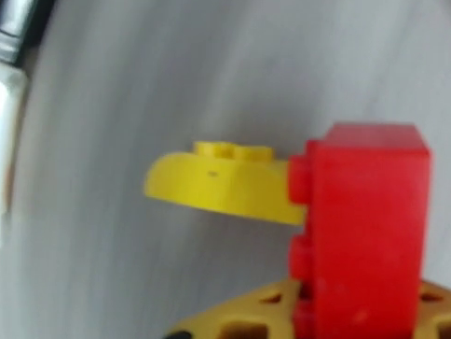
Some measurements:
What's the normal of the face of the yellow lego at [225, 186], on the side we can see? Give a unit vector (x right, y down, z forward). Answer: (-0.42, 0.09, -0.90)
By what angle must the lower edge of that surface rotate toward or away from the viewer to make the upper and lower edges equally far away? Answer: Turn it toward the viewer by 8 degrees.
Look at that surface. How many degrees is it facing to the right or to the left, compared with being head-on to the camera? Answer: Left by 25 degrees.
